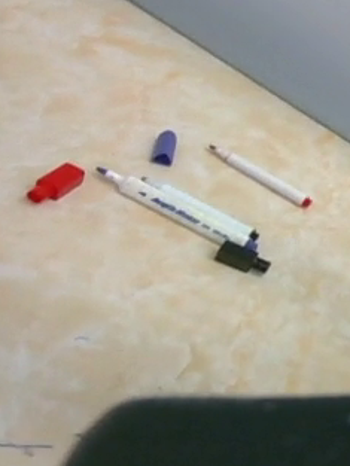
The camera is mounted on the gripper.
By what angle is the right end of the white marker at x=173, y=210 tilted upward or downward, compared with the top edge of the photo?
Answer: Downward by 29°.
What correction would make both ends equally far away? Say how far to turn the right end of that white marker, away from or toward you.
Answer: Turn it away from me by 14°.
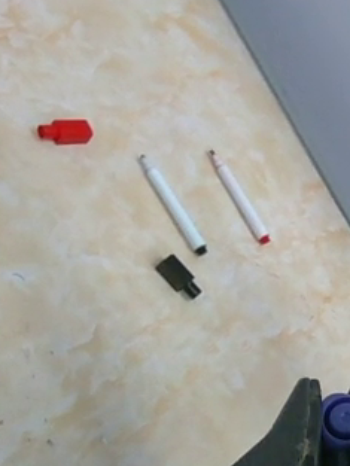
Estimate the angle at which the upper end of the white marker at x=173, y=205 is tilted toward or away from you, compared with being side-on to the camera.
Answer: Away from me by 17°.
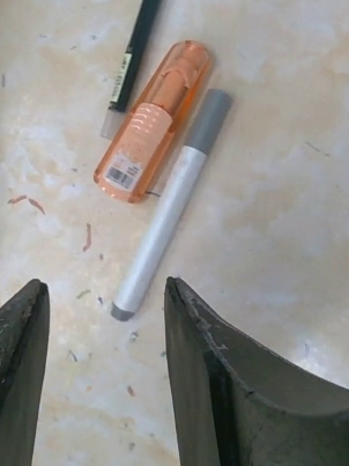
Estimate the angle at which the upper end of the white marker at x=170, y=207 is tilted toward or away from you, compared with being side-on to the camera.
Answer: Toward me by 3°.
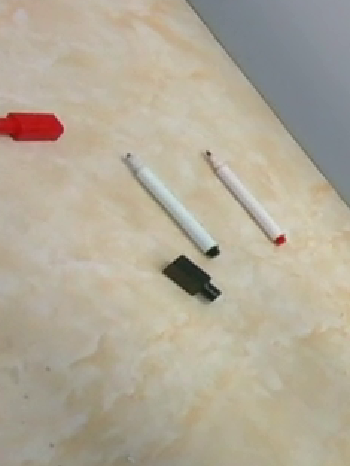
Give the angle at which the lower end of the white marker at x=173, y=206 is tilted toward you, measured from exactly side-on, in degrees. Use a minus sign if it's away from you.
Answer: 18
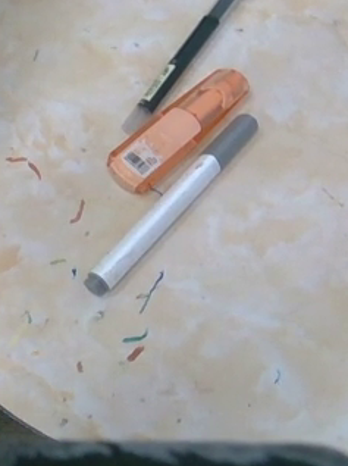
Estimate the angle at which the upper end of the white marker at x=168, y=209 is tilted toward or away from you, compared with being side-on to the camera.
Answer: Away from me by 21°.
